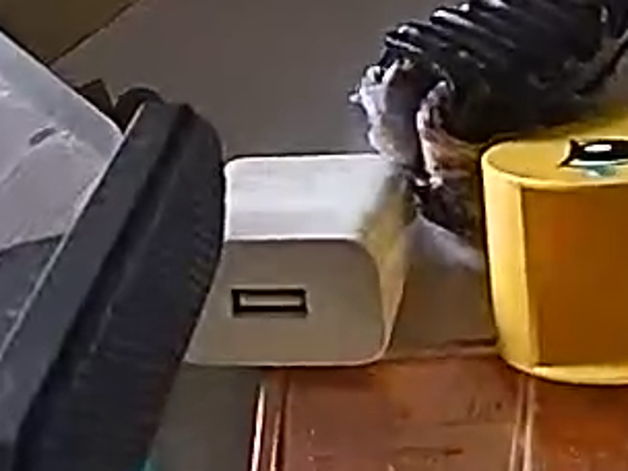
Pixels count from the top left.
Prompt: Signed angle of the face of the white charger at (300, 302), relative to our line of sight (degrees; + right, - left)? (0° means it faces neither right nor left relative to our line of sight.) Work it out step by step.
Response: Normal (right, down, forward): x=-0.20, y=0.36, z=-0.91
Result: -13

